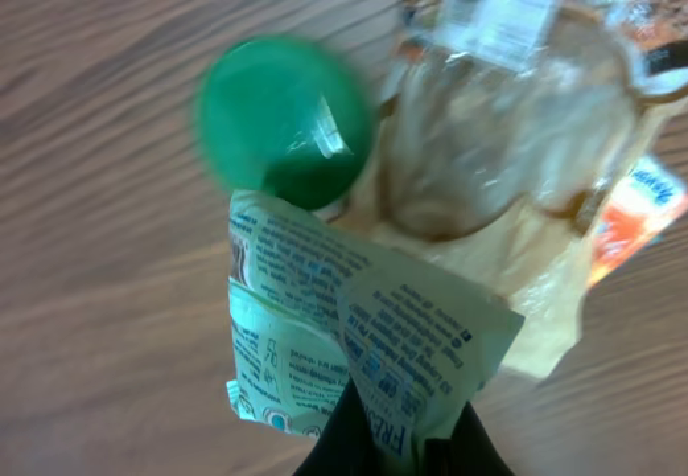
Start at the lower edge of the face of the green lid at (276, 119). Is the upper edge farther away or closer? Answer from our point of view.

Closer

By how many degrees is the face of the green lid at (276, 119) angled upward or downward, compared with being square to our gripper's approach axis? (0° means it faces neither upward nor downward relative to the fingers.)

Downward by 1 deg

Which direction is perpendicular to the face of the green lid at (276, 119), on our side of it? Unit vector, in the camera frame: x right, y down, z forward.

[-0.07, 0.44, -0.90]

